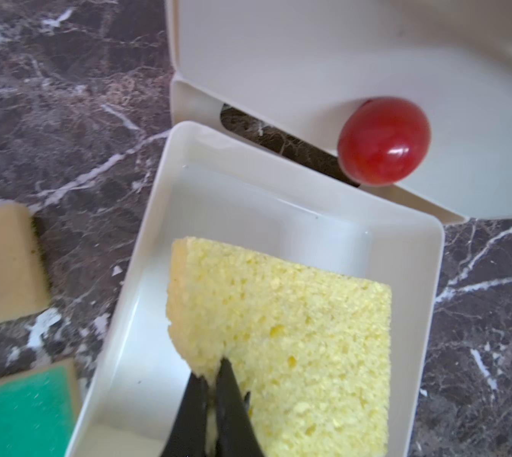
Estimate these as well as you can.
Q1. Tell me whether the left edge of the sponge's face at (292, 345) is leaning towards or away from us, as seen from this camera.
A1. Towards.

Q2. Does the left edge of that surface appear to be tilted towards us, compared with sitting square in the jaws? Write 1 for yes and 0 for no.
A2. 1

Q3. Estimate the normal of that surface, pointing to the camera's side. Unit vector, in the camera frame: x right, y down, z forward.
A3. (0.52, -0.15, -0.84)

